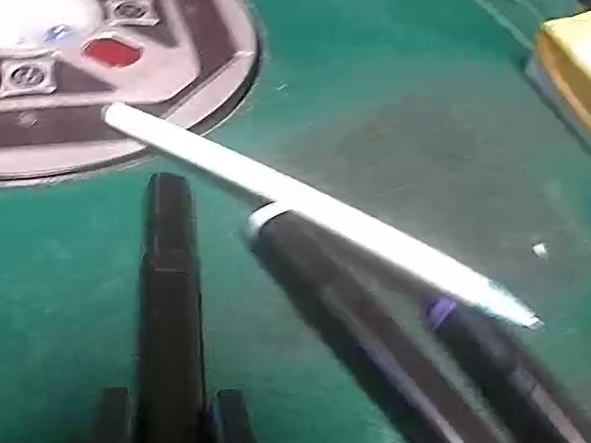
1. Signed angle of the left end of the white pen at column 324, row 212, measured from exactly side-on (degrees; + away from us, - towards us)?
4
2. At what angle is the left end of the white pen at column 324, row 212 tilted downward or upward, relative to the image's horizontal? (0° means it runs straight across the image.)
26° up
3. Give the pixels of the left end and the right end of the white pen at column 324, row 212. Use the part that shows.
column 104, row 109 and column 538, row 324
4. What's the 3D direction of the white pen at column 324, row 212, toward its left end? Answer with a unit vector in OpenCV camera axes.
x=-0.89, y=-0.44, z=0.10
